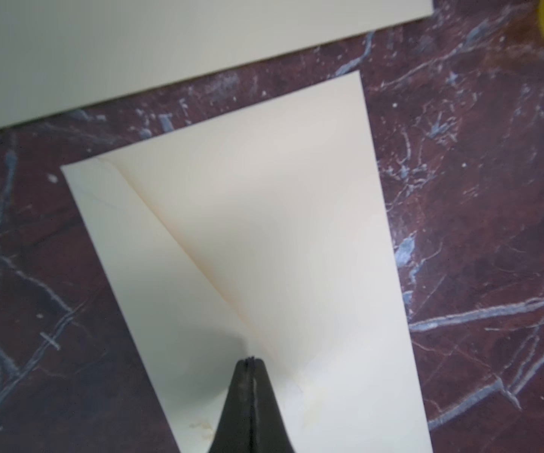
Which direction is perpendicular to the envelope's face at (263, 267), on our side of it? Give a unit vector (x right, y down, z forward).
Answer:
x=0.18, y=0.17, z=-0.97
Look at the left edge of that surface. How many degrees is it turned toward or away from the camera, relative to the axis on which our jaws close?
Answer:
Toward by 5 degrees.
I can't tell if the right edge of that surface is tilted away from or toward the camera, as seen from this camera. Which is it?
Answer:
Away.
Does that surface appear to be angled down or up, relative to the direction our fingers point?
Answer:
Up.
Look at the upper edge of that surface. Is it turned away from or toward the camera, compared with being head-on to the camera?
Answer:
Toward.
